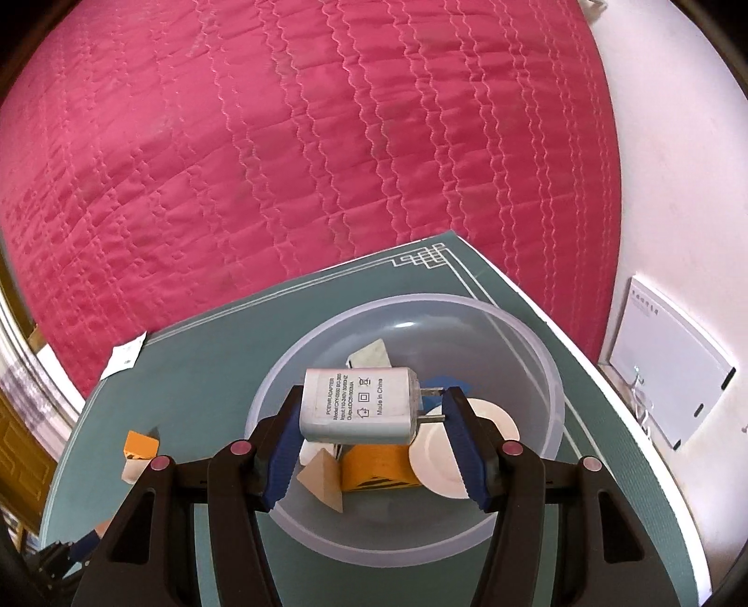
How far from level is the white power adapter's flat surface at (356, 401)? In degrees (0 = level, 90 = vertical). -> 19°
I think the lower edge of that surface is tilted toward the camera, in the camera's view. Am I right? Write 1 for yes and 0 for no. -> 1
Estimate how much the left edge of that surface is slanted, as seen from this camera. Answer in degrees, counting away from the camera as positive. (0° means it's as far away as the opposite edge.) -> 8
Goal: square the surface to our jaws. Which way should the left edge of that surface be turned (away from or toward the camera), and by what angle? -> turn it 5° toward the camera
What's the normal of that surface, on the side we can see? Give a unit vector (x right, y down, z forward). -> x=-0.08, y=-0.64, z=-0.76
